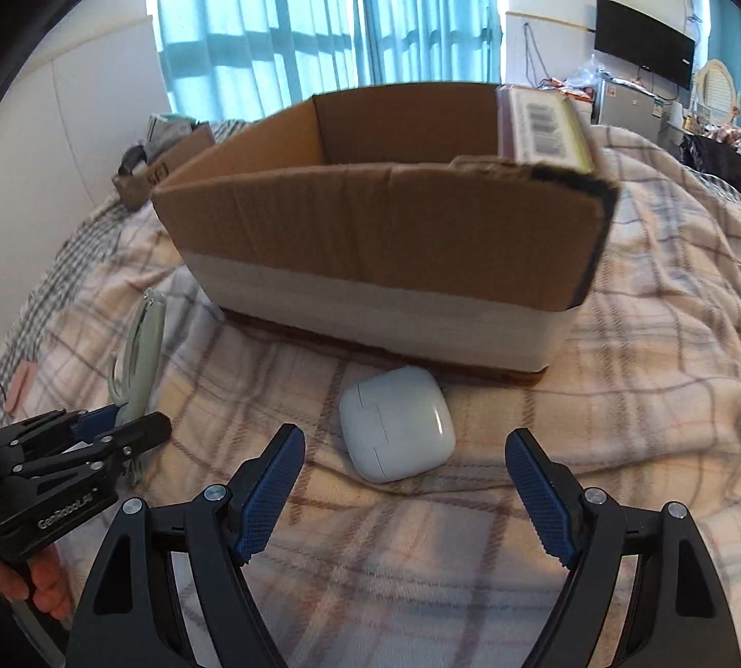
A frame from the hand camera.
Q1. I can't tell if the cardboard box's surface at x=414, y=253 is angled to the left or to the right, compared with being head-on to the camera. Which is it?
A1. left

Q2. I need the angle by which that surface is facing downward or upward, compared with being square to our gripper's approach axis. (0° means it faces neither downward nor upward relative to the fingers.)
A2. 39 degrees down

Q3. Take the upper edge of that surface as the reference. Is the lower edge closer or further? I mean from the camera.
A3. further

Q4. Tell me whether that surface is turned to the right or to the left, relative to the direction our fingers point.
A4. left

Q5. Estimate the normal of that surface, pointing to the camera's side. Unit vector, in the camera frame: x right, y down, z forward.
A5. (-0.35, 0.76, -0.55)

